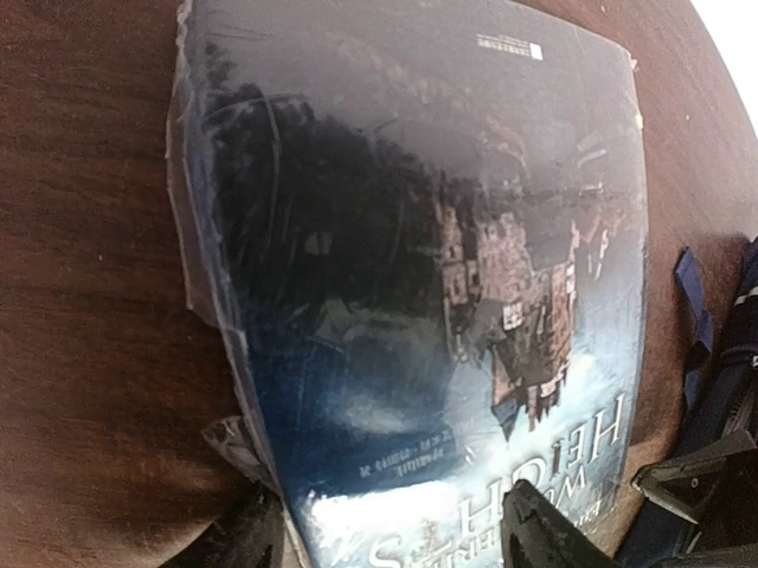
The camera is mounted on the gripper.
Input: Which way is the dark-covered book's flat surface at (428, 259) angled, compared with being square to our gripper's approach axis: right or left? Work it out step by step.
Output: Normal (right, down, forward): x=0.46, y=0.14, z=-0.88
Fingers: x=0.03, y=-0.38, z=0.92
Result: Right.
